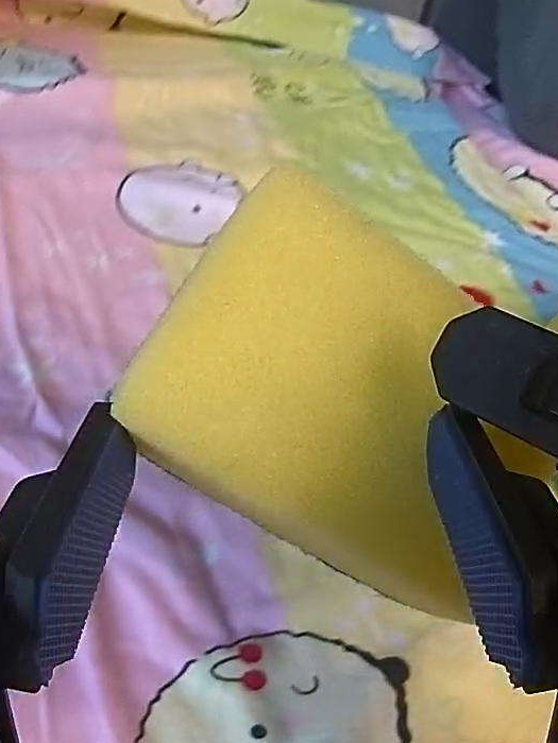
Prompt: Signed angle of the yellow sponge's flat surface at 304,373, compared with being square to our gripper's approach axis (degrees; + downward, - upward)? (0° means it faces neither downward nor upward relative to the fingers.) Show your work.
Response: Normal (right, down, forward): (0.32, -0.10, -0.94)
Fingers: (0.00, -0.44, 0.90)
Result: -32

